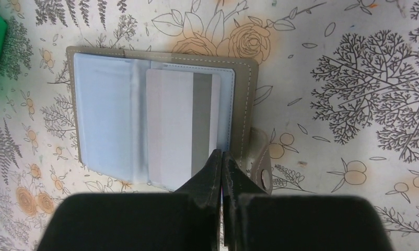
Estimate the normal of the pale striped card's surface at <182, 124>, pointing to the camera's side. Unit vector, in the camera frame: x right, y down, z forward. x=-0.41, y=0.23, z=-0.88
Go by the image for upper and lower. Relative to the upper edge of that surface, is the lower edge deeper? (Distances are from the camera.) yep
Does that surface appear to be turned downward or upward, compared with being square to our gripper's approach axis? upward
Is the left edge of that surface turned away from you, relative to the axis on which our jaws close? yep
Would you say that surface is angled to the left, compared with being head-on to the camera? yep
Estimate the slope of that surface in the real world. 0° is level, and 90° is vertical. 2°
